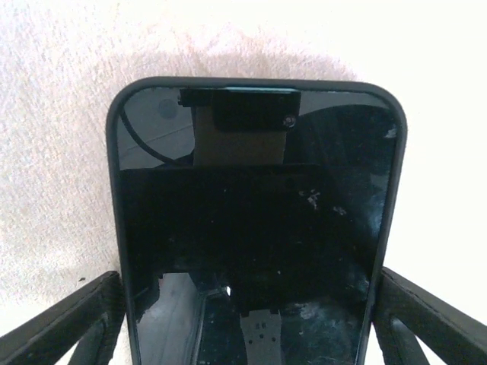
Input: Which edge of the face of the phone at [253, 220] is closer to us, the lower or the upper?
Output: the upper edge
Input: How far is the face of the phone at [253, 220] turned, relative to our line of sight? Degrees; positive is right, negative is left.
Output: 4
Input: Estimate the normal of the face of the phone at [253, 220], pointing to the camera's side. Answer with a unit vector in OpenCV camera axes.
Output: (0.02, 0.26, -0.96)
